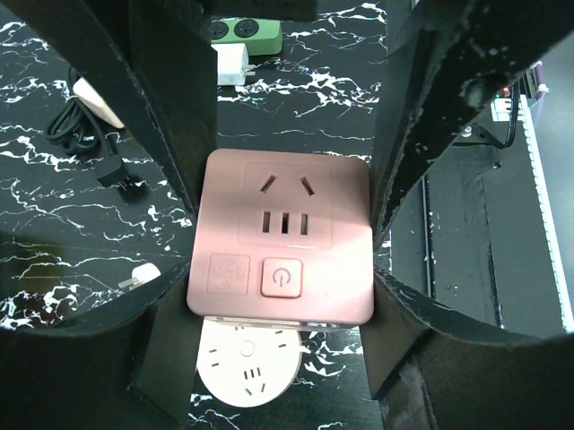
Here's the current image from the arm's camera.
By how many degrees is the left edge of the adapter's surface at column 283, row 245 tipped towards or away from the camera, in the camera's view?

towards by 1 deg

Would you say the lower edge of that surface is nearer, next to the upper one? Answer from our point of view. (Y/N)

Y

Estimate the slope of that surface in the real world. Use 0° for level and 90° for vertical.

9 deg

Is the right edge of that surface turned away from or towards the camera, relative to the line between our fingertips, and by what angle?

away by 1 deg

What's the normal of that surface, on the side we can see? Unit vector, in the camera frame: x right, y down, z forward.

(0.03, -0.35, -0.94)

